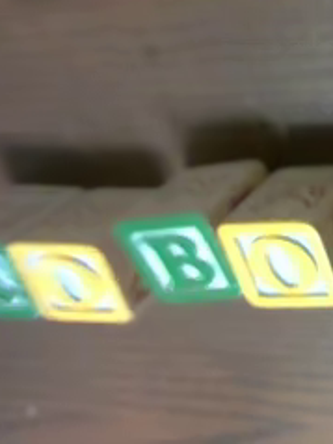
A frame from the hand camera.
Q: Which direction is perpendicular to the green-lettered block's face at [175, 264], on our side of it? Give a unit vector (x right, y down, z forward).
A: (-0.60, 0.51, -0.62)
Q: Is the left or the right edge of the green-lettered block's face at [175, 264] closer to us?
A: right
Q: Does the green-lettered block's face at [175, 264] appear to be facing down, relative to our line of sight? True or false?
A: true
